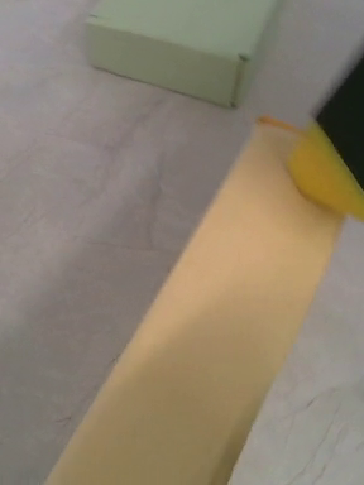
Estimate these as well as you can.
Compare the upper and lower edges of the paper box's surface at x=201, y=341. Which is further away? The upper edge
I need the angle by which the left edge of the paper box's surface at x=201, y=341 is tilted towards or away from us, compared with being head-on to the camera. Towards us by 7 degrees
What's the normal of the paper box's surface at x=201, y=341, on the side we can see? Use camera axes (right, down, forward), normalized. [0.08, -0.45, -0.89]
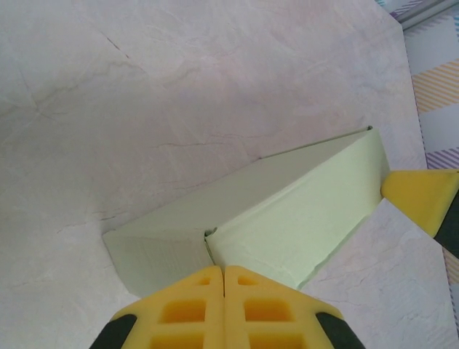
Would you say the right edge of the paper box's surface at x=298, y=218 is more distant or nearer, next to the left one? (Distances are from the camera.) More distant
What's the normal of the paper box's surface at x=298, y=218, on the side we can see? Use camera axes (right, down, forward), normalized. [0.61, -0.14, -0.78]
